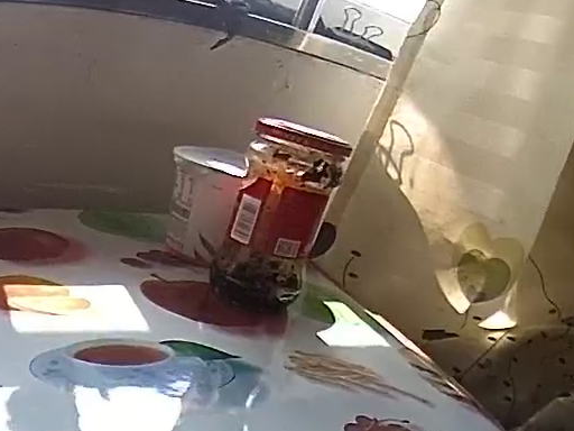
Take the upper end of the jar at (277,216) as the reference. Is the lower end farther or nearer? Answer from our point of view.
Farther.

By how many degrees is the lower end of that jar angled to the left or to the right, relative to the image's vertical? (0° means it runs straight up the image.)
Left by 19 degrees.

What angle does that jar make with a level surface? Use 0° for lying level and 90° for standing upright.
89 degrees.

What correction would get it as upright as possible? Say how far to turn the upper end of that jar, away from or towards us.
Turn it towards us by 1 degree.

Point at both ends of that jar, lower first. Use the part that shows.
(247,306) and (308,127)

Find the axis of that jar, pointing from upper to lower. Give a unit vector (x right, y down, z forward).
[-0.30, 0.93, 0.19]

